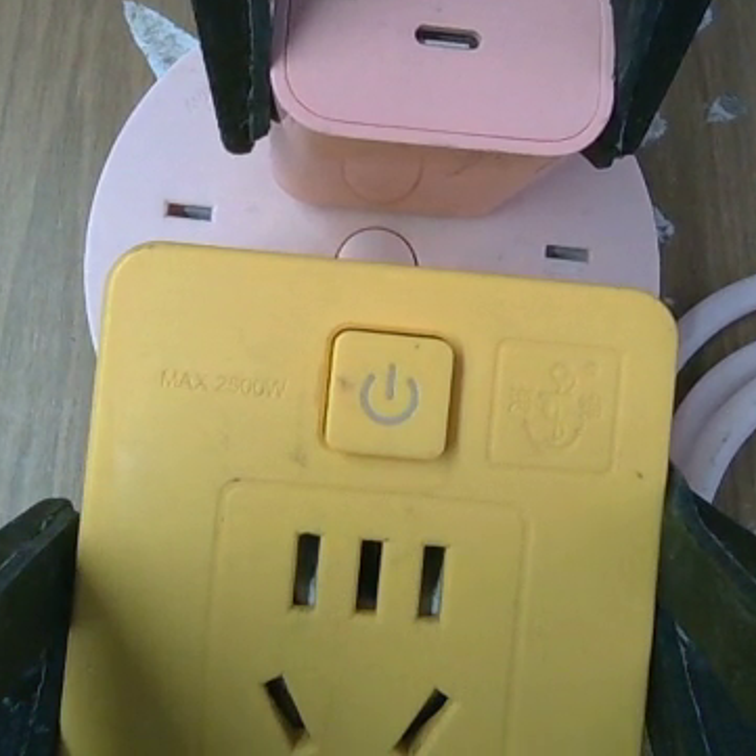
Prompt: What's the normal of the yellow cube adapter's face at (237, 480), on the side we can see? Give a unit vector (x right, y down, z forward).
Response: (0.04, 0.06, -1.00)

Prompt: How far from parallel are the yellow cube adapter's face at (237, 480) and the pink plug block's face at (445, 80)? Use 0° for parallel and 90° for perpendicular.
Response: 7 deg

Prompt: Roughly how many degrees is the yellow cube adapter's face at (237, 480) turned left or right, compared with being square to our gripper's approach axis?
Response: 1 deg right

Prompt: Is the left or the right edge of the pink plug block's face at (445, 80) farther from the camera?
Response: the right edge

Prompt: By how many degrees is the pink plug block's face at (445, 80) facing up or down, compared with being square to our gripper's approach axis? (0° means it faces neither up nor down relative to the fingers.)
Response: 37 deg up

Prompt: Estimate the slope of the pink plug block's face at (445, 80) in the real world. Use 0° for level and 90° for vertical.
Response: 7 deg

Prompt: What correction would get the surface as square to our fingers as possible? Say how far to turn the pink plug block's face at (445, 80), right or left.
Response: turn it 5 deg left

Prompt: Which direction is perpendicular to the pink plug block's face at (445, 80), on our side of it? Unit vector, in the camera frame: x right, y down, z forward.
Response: (0.09, -0.05, -0.99)

